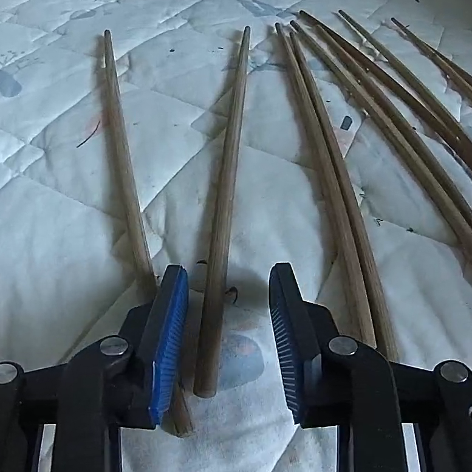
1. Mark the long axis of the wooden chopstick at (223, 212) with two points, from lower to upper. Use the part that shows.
(201, 397) and (246, 26)
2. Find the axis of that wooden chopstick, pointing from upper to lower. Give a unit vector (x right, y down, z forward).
[-0.08, 0.84, -0.54]
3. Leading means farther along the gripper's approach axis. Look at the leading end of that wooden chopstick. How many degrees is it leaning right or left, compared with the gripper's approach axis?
6° right
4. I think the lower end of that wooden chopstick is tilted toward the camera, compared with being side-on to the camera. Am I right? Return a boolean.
true
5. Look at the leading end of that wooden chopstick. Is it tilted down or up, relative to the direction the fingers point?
up
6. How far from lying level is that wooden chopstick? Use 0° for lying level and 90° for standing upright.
0°
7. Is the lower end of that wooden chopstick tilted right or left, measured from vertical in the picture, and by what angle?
7° left
